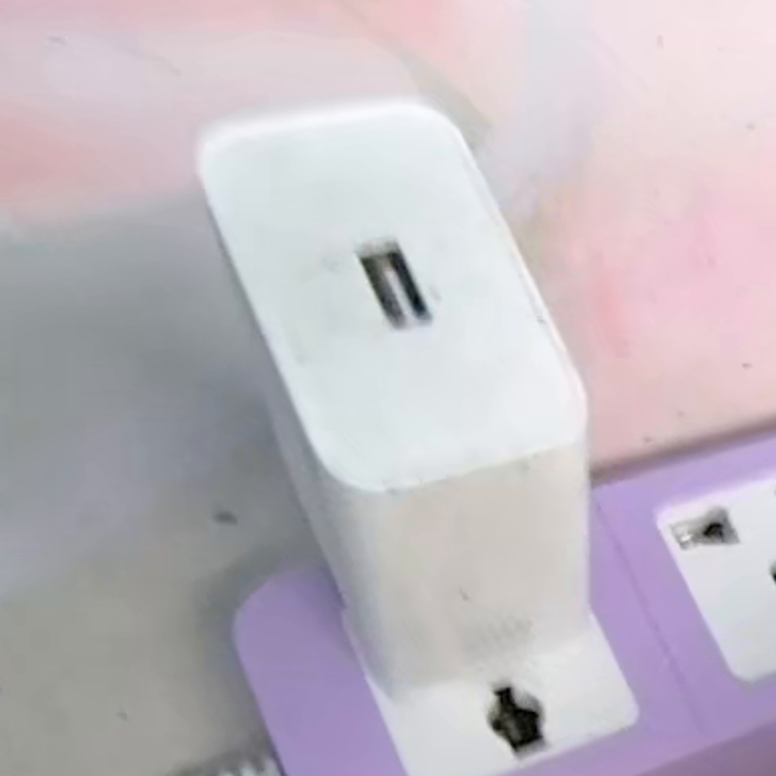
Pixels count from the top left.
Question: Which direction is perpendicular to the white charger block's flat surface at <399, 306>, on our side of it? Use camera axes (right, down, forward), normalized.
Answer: x=-0.09, y=-0.56, z=-0.82

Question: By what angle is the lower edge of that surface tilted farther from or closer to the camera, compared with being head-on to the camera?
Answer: Closer by 37°

